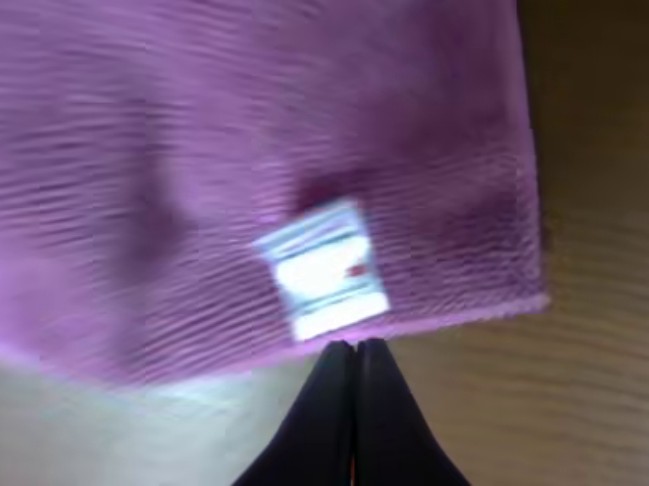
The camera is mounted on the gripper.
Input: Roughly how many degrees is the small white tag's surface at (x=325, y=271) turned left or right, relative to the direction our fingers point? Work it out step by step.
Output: Normal (right, down, forward): (-0.10, 0.30, -0.95)
Fingers: (0.05, -0.51, 0.86)
Result: Left by 3 degrees.
